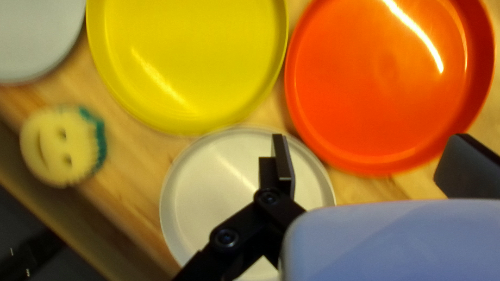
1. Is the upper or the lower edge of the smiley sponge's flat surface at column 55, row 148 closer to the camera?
Upper.
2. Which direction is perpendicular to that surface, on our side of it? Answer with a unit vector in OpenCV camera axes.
(-0.03, 0.18, -0.98)
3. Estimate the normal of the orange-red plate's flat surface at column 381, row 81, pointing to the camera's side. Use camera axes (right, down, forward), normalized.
(-0.05, 0.19, -0.98)
